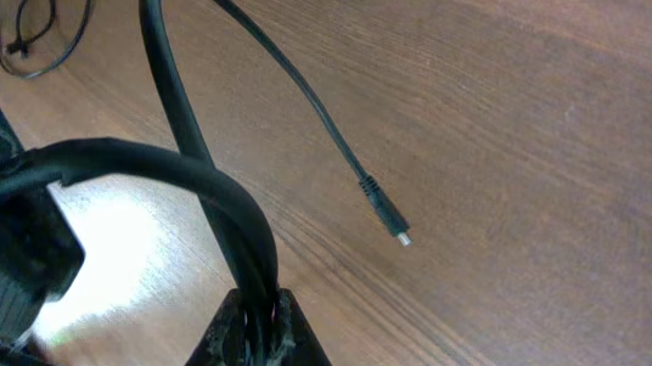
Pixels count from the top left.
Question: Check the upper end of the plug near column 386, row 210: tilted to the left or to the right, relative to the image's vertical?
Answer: left

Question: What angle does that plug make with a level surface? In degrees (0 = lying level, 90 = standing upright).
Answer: 0°

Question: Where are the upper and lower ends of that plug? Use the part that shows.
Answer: column 363, row 177 and column 409, row 244

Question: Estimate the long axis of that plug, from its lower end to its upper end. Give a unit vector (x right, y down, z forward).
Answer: (-0.52, -0.81, 0.26)

